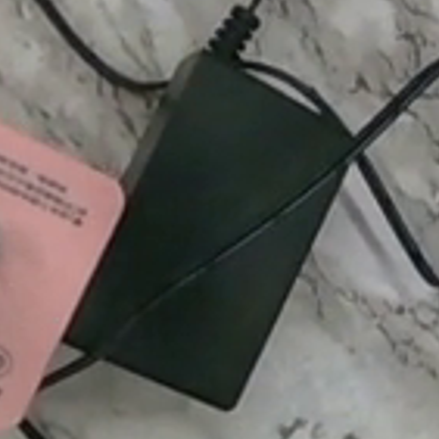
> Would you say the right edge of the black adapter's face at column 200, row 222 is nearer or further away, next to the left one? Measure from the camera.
Further away
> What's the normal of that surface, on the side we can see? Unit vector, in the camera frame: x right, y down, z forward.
[0.25, 0.04, -0.97]
